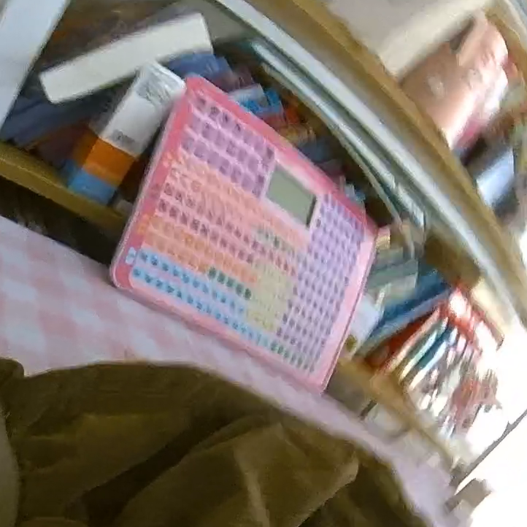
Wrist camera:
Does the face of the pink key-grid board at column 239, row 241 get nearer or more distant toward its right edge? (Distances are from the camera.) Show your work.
Normal (right, down, forward): (0.68, 0.09, -0.73)
Result: more distant

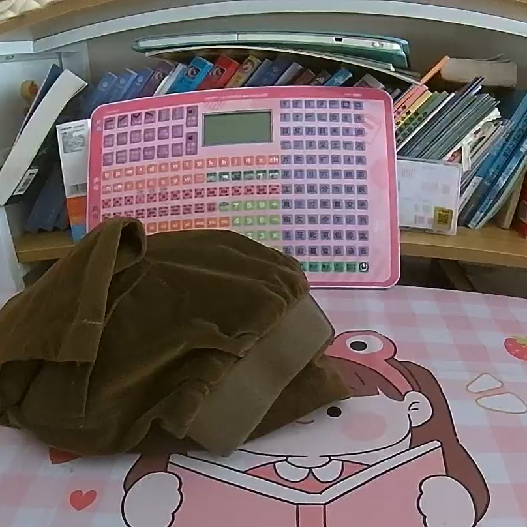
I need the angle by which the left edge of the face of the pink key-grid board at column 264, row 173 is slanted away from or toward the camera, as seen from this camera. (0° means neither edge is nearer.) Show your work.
Normal (right, down, forward): (-0.05, -0.08, -1.00)
Result: away by 3°

